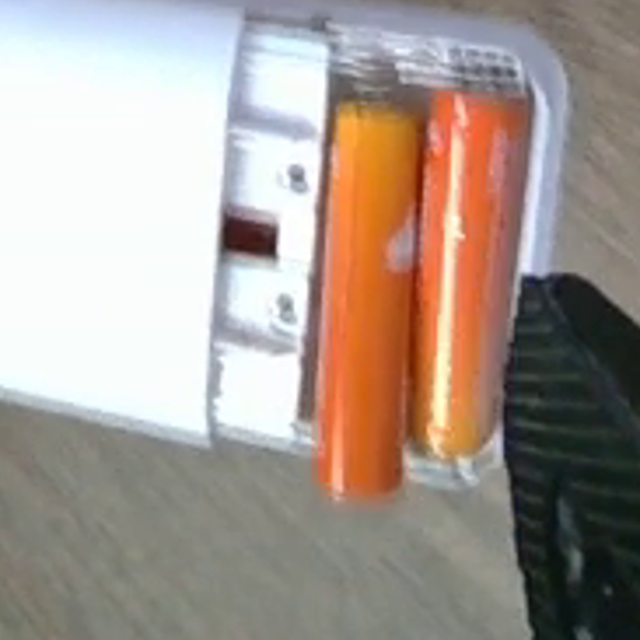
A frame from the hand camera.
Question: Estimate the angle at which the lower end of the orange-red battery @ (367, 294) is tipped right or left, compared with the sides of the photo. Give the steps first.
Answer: Ends: lower (358, 500); upper (375, 102)
Result: 2° left

